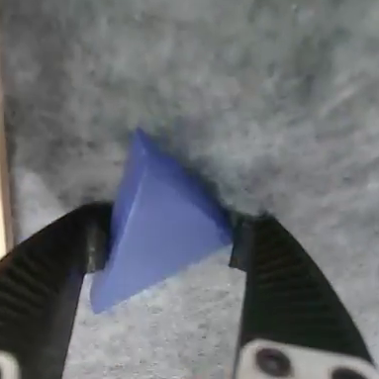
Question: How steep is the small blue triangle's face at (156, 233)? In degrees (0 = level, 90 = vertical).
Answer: 10 degrees

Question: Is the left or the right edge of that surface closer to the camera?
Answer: the left edge

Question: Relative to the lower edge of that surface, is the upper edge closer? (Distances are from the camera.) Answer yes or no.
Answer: yes

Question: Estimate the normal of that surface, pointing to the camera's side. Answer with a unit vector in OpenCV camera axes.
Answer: (0.27, 0.64, -0.72)

